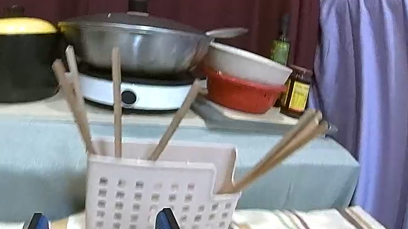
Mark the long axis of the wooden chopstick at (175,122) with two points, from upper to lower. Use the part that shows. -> (198,83) and (151,161)
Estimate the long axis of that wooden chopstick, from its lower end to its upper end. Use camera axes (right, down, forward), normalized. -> x=0.50, y=-0.74, z=-0.45
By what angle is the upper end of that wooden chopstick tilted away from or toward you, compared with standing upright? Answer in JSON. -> {"direction": "toward", "degrees": 18}
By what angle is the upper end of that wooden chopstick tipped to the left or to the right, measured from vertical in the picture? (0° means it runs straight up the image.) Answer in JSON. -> {"direction": "right", "degrees": 31}
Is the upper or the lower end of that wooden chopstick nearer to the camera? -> upper
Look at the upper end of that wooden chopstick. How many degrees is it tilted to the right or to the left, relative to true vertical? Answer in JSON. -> {"direction": "right", "degrees": 20}
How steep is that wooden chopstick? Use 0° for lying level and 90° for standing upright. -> 64°
